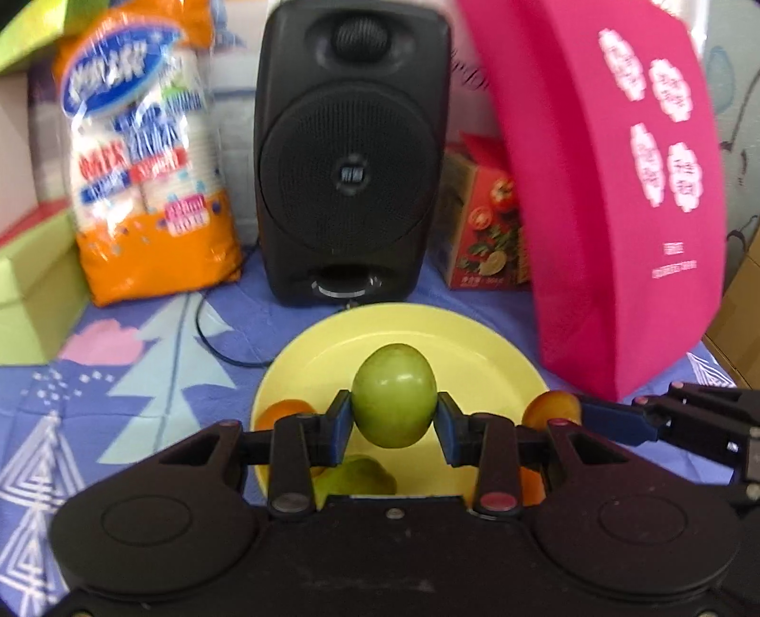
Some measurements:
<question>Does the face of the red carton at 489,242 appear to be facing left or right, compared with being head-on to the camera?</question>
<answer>Right.</answer>
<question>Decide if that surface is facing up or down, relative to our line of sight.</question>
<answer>Down.</answer>
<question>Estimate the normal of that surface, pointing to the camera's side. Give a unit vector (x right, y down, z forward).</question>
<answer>x=0.14, y=0.59, z=-0.79</answer>
